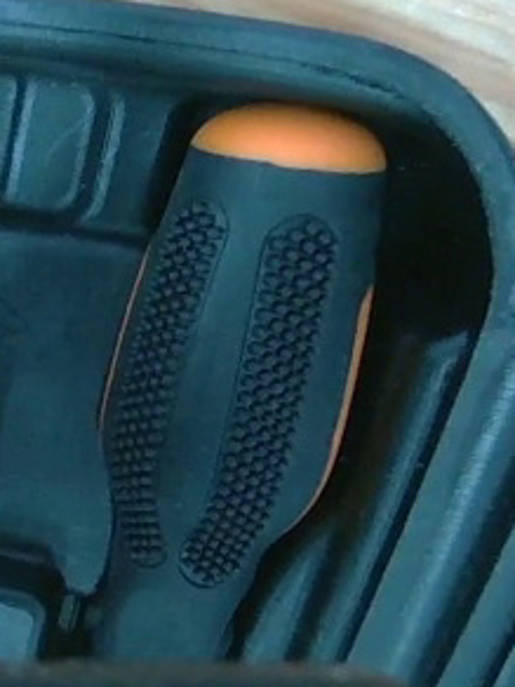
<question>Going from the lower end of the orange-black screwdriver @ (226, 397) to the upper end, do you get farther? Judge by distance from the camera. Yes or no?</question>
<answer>No.</answer>
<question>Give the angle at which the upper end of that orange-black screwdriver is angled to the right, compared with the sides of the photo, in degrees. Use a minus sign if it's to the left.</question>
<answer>15</answer>
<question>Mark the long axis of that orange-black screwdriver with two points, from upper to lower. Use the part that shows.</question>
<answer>(301, 106) and (152, 673)</answer>
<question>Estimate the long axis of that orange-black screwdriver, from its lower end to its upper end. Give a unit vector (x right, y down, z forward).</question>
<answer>[0.22, -0.92, -0.32]</answer>
